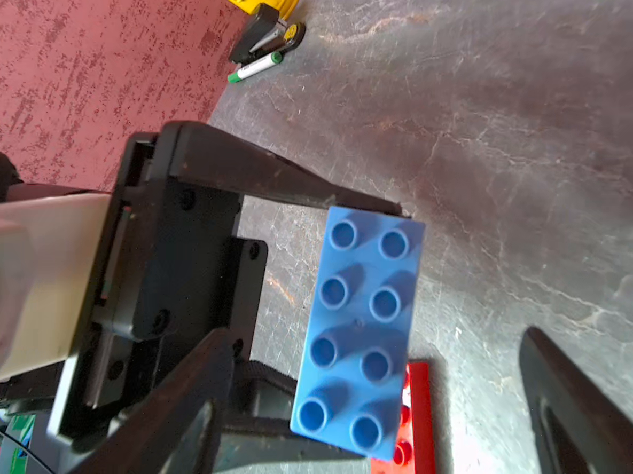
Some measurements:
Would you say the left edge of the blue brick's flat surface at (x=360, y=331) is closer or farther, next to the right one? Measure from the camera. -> farther
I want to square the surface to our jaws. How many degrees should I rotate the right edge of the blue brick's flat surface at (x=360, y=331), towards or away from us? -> turn it away from us by 7 deg
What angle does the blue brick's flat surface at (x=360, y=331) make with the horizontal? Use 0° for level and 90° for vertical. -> 37 deg
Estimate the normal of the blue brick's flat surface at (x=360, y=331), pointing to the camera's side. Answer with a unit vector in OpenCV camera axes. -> (-0.28, 0.03, -0.96)
